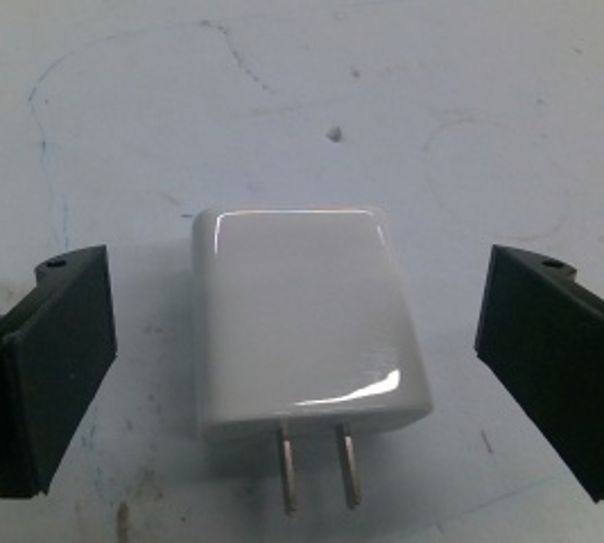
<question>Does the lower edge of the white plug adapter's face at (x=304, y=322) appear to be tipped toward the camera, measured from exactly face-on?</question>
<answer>yes</answer>
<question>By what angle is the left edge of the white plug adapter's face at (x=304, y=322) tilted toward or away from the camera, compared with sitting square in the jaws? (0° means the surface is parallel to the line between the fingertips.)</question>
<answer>toward the camera by 7°</answer>
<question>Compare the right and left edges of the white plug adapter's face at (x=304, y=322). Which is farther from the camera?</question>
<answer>the right edge</answer>
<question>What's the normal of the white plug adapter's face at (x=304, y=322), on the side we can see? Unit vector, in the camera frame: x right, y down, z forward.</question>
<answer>[0.20, -0.47, -0.86]</answer>
